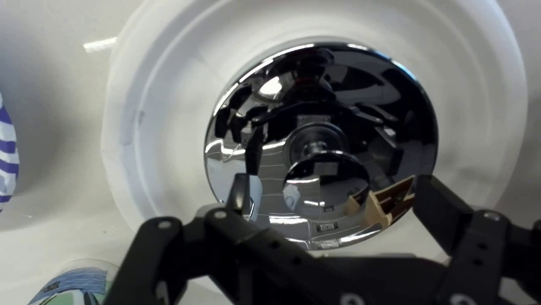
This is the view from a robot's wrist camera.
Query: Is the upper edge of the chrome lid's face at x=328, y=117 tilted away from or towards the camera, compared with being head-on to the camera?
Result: towards
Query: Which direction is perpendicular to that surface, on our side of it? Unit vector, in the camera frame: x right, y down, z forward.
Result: x=-0.01, y=0.44, z=-0.90
